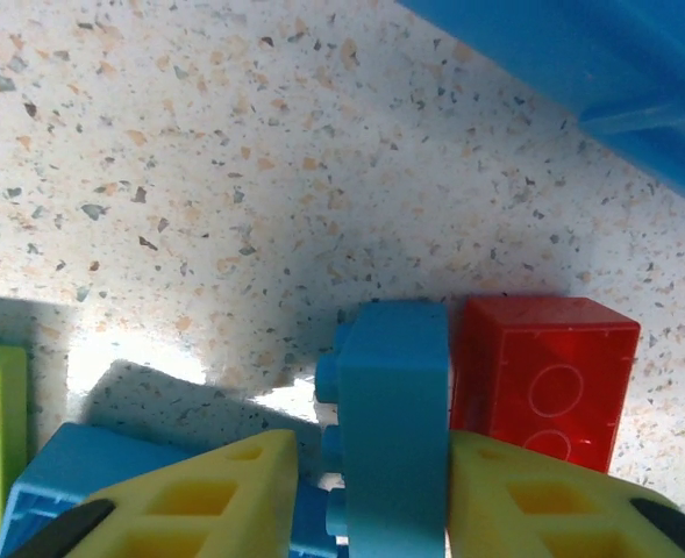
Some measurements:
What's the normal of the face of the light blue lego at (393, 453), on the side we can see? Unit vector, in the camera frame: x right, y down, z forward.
x=-0.10, y=0.29, z=-0.95
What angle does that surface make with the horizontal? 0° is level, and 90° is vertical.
12 degrees
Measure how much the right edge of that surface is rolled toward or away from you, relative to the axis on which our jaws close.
3 degrees toward
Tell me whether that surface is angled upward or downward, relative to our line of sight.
down
